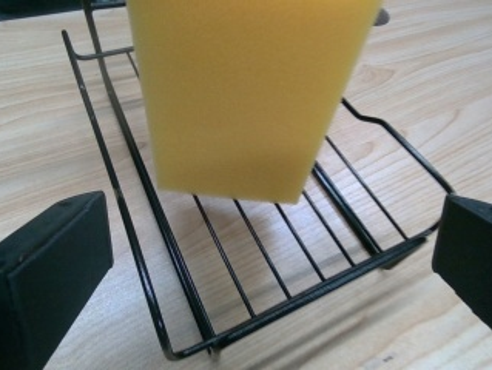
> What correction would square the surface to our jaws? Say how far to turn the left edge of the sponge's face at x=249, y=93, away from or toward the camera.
turn it 1 degree toward the camera
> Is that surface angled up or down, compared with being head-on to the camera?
down
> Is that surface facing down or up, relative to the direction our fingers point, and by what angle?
34 degrees down
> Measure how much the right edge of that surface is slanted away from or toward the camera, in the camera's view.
0 degrees
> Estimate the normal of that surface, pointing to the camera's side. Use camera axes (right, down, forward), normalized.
[-0.01, 0.79, -0.62]
